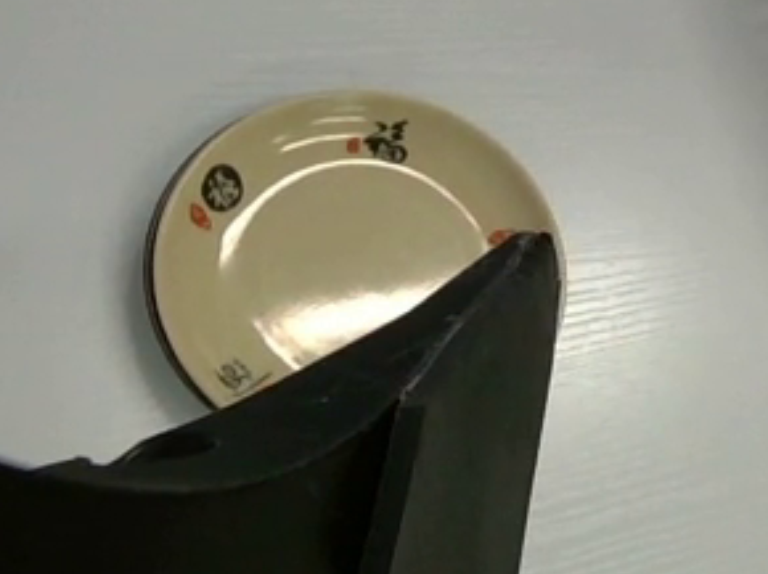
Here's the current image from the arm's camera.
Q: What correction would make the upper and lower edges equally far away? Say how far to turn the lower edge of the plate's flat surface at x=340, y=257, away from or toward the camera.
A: Turn it 23° away from the camera
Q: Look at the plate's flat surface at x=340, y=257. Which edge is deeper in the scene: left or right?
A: Right
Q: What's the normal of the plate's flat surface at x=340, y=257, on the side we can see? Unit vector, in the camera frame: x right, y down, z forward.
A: x=0.24, y=-0.35, z=-0.90
